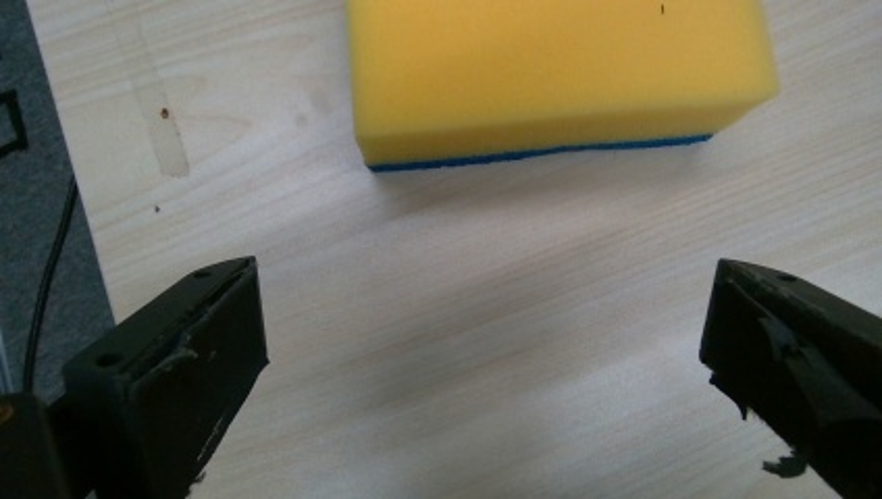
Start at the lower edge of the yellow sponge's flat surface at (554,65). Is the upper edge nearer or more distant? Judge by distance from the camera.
more distant

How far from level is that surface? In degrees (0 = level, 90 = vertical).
3°

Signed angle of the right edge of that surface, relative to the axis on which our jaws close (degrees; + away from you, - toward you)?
-1

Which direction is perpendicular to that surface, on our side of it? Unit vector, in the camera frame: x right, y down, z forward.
[-0.02, -0.09, -1.00]

